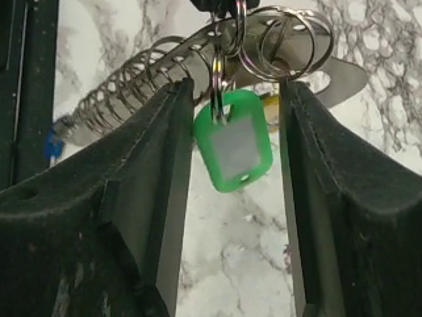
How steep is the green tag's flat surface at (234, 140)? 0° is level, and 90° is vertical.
49 degrees

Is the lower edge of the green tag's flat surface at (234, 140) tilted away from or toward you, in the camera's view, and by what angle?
31 degrees away

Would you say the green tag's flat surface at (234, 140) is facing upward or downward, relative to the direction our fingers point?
up

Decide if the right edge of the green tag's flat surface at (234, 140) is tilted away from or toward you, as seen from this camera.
away

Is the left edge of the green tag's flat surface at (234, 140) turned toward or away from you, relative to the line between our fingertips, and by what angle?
14 degrees toward

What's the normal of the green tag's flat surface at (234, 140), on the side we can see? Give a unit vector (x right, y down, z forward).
x=0.16, y=0.53, z=-0.83

